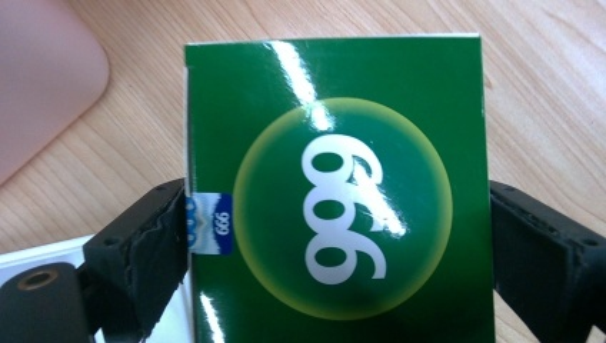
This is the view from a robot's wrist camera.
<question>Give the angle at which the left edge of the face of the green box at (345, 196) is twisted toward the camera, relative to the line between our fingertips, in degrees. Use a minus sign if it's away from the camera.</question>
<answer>-1</answer>
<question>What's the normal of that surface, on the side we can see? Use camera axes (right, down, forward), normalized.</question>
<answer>(-0.01, 0.00, -1.00)</answer>
